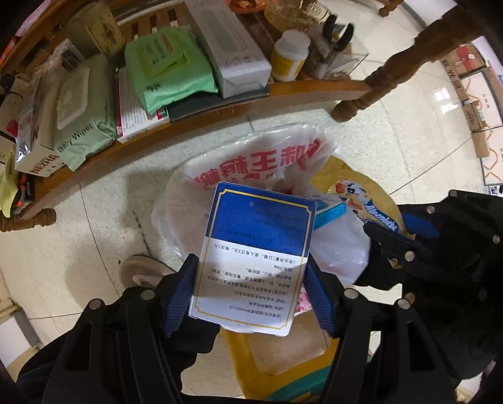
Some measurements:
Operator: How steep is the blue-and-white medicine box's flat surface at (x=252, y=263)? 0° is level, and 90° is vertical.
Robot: 14 degrees.
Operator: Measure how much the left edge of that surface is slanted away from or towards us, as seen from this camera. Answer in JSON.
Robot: {"direction": "none", "degrees": 0}
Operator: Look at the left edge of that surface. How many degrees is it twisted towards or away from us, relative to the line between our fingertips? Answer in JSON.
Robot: {"direction": "away", "degrees": 1}
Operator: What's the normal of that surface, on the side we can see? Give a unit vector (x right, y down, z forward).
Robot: (0.00, -0.20, -0.98)
